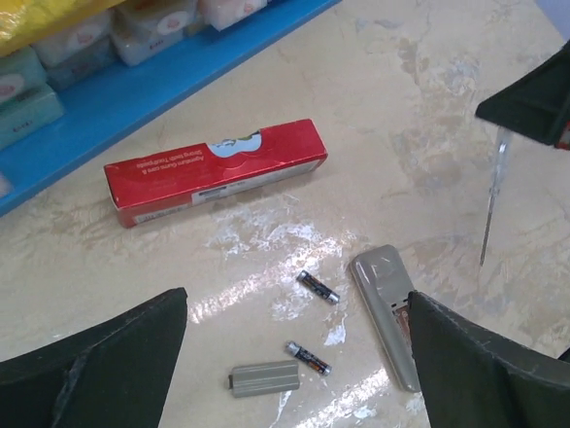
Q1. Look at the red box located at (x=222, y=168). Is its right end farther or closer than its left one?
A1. farther

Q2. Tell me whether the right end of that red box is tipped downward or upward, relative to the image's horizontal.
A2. up

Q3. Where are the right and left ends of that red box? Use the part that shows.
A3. (x=323, y=140) and (x=111, y=200)

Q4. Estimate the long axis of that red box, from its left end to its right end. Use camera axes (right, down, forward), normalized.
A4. (0.90, -0.31, 0.30)

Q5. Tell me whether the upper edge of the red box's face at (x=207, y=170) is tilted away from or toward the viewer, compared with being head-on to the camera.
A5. away

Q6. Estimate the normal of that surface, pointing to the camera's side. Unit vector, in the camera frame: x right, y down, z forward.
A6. (0.20, -0.36, -0.91)

